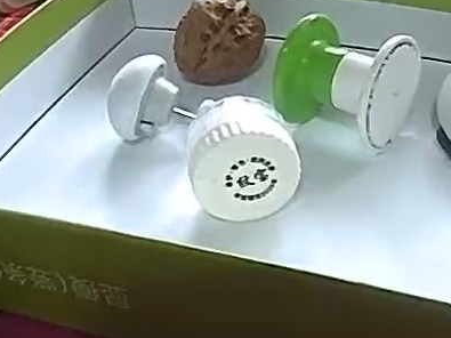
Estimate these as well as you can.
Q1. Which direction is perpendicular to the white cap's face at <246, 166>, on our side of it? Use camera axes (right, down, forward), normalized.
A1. x=0.13, y=0.52, z=-0.84

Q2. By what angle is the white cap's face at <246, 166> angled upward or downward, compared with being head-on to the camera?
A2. 32 deg down

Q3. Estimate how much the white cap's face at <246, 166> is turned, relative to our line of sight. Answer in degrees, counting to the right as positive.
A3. 11

